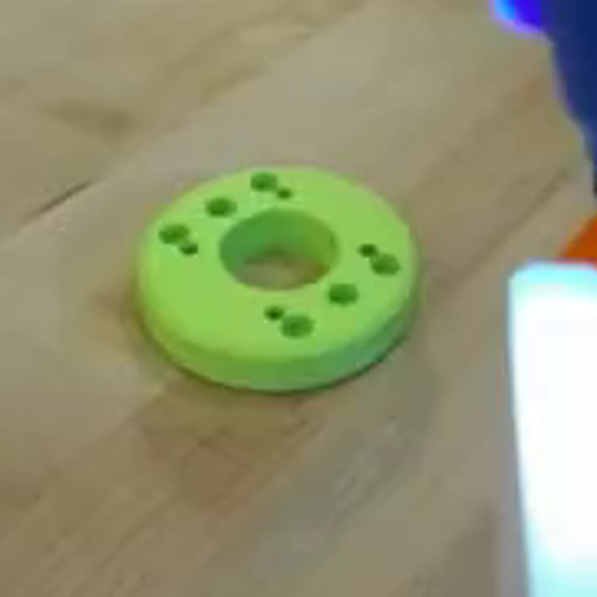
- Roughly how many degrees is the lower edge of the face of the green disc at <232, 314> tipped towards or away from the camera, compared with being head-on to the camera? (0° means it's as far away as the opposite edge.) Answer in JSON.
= {"direction": "towards", "degrees": 44}
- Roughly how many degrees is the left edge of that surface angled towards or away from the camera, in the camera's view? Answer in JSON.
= {"direction": "away", "degrees": 3}
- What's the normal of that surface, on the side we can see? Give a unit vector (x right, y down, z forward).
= x=0.00, y=-0.71, z=-0.71
